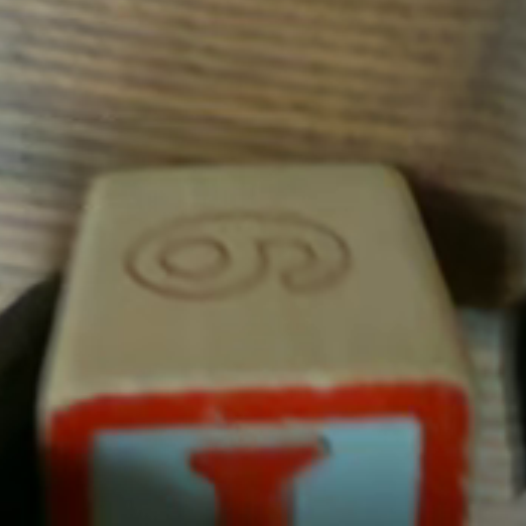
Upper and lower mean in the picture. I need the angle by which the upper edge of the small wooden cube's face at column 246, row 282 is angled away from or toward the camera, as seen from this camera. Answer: 53° away.
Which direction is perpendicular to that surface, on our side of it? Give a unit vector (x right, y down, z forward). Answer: (0.00, -0.81, -0.58)
